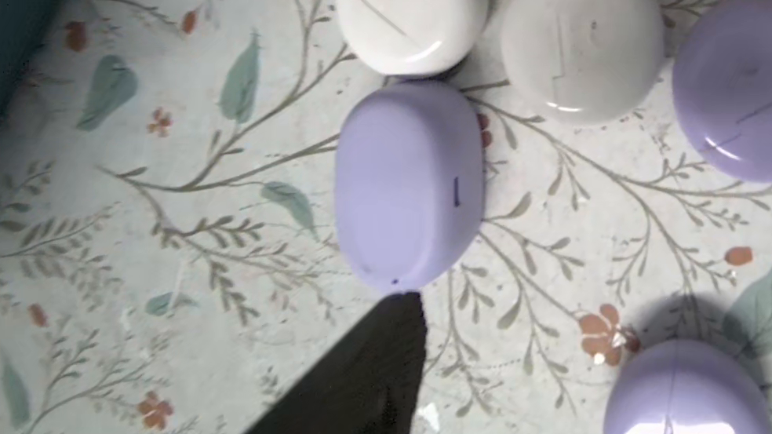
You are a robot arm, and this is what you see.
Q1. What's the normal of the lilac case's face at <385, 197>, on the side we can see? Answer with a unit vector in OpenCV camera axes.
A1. (-0.52, 0.24, -0.82)

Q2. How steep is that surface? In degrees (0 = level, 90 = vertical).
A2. 3 deg.

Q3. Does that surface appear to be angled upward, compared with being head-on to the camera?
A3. Nope.

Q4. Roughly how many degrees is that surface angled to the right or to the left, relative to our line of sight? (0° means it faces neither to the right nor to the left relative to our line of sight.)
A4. Left by 32 deg.

